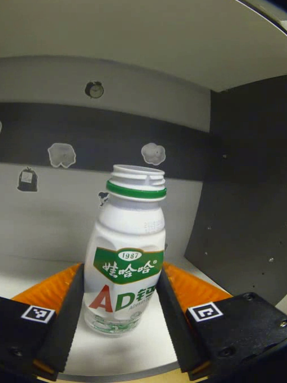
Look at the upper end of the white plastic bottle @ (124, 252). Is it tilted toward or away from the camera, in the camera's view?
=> toward
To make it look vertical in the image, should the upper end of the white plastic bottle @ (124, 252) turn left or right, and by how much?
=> turn it left by 13°
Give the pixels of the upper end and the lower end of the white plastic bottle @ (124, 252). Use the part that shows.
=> (142, 166) and (103, 334)
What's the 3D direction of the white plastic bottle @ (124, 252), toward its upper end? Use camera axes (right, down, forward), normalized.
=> (0.17, -0.98, -0.09)
